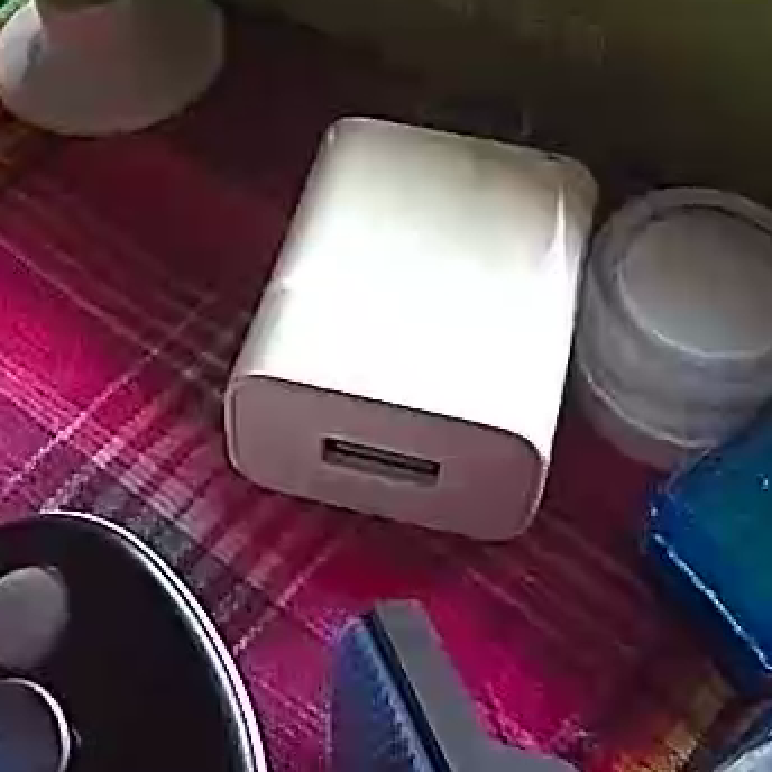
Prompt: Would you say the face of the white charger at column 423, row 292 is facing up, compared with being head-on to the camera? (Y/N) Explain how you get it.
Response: Normal (right, down, forward): [0.07, -0.61, -0.79]
Result: Y

